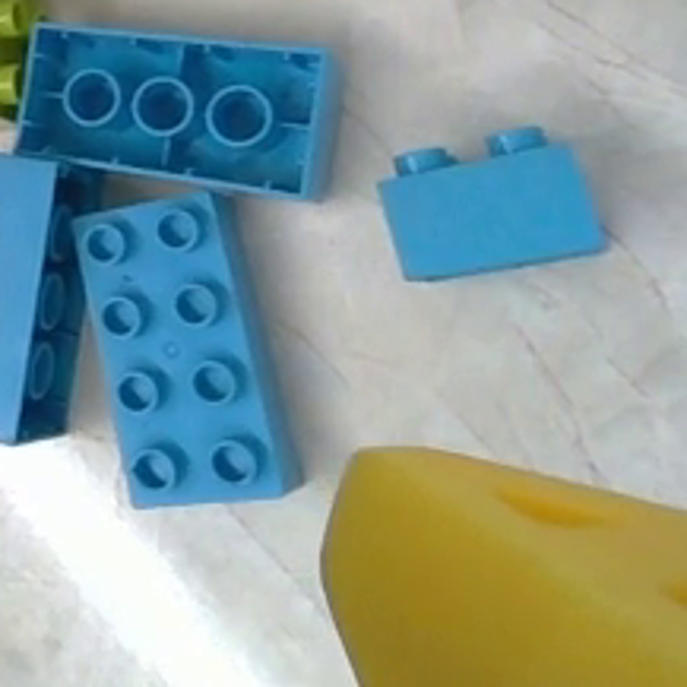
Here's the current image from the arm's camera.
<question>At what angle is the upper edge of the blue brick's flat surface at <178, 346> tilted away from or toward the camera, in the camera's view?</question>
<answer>Toward by 3°</answer>
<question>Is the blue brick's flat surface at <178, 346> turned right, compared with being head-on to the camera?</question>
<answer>No</answer>
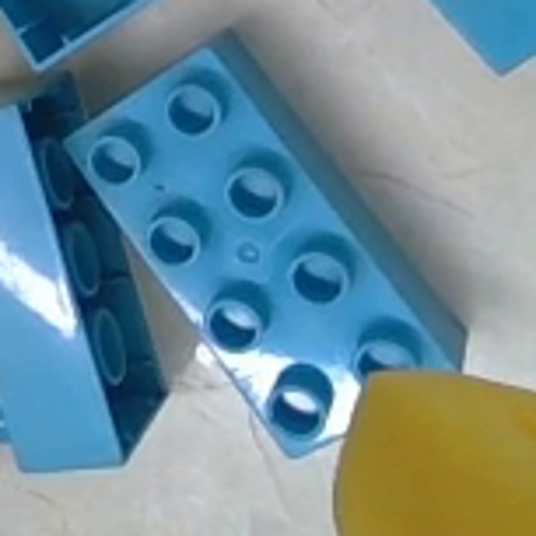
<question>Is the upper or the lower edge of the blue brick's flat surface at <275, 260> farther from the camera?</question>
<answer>Lower</answer>
